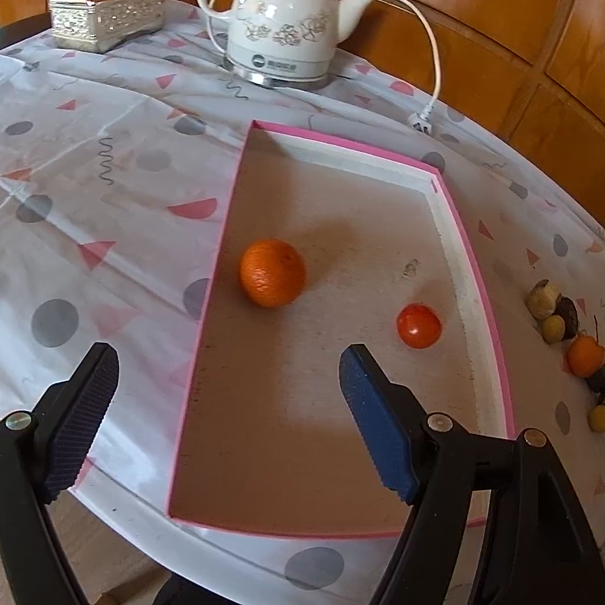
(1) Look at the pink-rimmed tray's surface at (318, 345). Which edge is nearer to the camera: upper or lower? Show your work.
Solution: Normal (right, down, forward): x=0.28, y=-0.52, z=-0.81
Result: Lower
